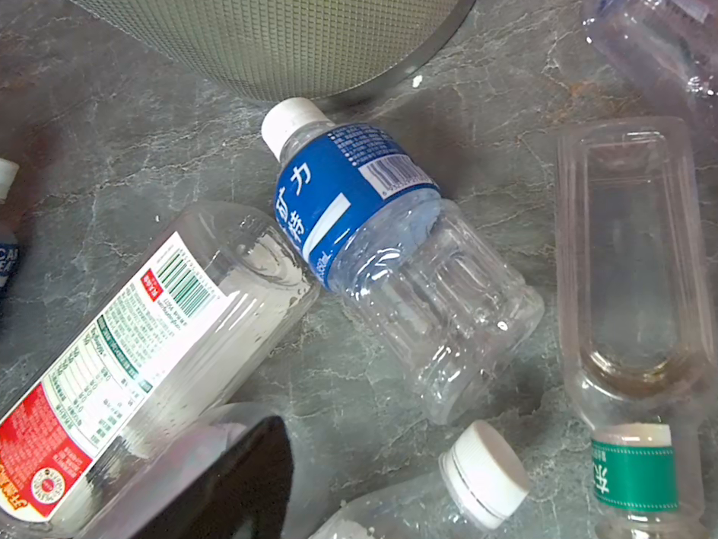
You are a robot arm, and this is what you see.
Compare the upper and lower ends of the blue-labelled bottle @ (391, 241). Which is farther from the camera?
upper
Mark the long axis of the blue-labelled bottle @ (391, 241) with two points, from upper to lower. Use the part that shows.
(269, 111) and (507, 365)
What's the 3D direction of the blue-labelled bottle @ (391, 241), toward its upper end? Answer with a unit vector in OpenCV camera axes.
[-0.63, -0.68, 0.38]
